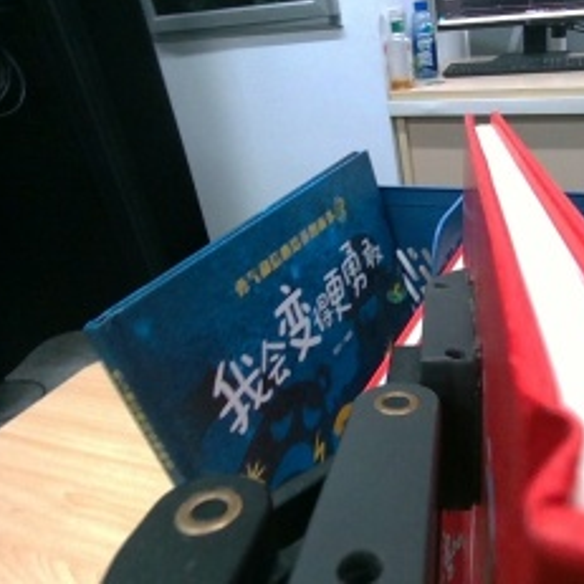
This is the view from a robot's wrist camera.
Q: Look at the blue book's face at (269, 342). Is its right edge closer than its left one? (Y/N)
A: N
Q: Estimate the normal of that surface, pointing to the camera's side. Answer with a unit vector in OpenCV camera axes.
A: x=0.79, y=-0.04, z=-0.61
